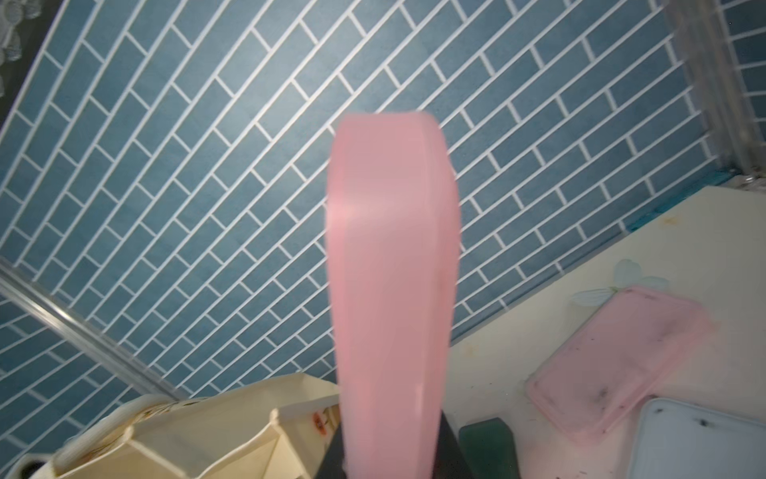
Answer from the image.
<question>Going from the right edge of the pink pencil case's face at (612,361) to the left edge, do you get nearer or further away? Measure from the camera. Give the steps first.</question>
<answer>Normal (right, down, forward): (-0.62, -0.74, -0.24)
Result: Further away.</answer>
